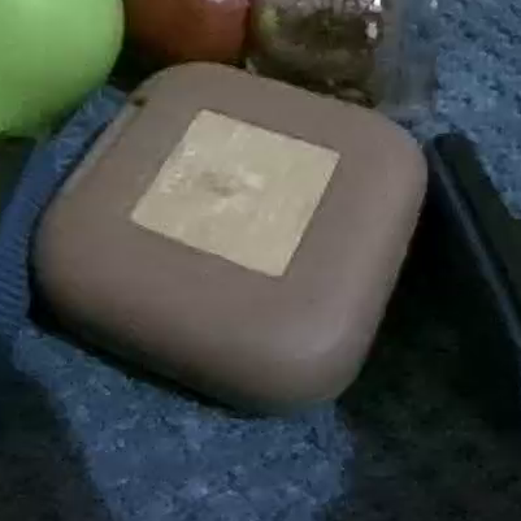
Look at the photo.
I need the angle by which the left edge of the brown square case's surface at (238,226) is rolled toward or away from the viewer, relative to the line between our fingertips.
Away by 2 degrees
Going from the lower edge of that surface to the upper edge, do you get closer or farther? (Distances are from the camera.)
Farther
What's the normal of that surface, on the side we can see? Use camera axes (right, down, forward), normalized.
[0.00, -0.46, -0.89]
